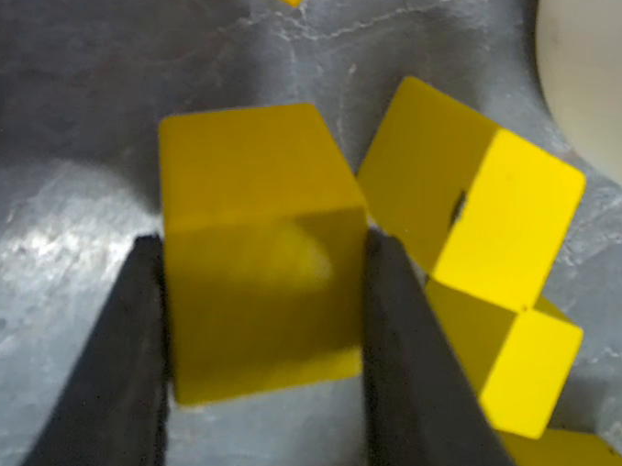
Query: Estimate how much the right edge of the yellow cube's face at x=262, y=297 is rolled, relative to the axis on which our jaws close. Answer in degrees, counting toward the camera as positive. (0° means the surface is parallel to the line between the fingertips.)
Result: -13
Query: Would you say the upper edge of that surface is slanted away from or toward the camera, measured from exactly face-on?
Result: toward
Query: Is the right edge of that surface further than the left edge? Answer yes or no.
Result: yes
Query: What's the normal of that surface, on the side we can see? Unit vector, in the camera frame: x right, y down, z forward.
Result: (0.30, 0.49, -0.82)
